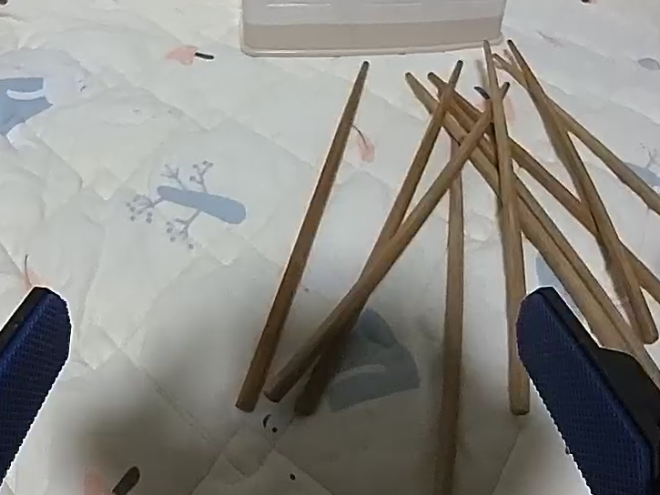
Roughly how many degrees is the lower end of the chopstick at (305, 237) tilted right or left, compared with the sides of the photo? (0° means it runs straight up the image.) Left by 19°.
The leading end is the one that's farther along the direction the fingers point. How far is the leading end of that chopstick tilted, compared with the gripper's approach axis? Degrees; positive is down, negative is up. -26
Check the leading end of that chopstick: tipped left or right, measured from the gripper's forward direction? Right.
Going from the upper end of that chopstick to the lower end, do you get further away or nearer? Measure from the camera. Nearer.
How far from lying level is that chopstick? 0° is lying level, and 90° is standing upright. 1°.
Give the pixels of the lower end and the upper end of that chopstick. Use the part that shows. (242, 410) and (366, 61)
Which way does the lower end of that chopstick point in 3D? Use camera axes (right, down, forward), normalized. x=-0.24, y=0.76, z=-0.60
